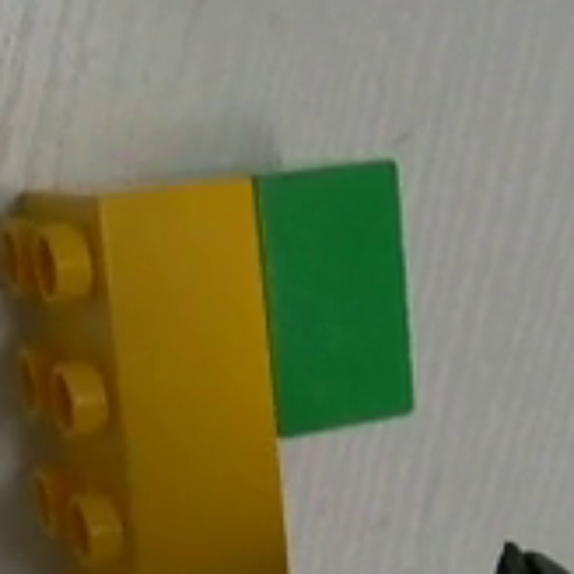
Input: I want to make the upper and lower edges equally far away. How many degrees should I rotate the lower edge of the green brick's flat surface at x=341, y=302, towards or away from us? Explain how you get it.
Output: Normal (right, down, forward): [0.44, 0.08, -0.89]
Result: turn it towards us by 6°
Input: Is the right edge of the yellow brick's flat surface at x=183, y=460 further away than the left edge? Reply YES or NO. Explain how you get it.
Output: Normal (right, down, forward): [0.42, 0.08, -0.90]
Result: YES
